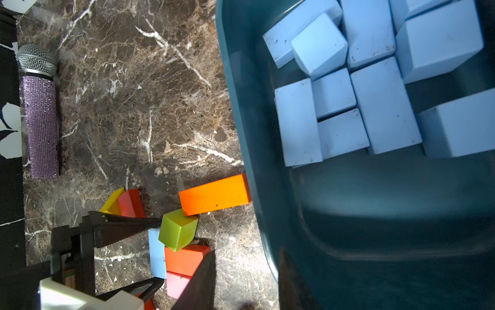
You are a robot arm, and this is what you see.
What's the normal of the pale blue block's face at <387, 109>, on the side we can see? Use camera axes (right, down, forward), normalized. x=-0.36, y=-0.02, z=-0.93
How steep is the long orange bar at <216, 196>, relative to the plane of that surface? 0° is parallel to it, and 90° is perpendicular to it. 2 degrees
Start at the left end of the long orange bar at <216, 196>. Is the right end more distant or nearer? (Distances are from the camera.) nearer
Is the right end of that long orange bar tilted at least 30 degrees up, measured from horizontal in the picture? nope
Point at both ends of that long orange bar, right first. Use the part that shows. <248, 187> and <180, 205>
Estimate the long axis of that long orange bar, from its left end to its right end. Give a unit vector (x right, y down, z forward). x=0.88, y=-0.29, z=-0.38
